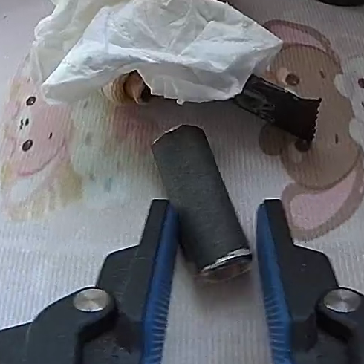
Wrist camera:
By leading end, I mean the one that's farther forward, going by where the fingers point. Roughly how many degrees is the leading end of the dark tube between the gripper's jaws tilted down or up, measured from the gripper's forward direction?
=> up by 30°
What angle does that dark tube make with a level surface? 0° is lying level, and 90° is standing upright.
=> 3°
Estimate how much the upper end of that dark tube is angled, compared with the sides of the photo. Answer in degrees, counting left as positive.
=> 20
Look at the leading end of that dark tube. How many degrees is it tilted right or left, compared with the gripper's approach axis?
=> left by 21°
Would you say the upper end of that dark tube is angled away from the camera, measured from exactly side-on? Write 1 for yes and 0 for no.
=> 1
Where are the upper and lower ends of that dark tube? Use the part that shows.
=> column 172, row 128 and column 228, row 278
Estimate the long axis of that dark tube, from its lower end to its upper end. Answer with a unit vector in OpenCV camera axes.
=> x=-0.27, y=-0.78, z=0.56
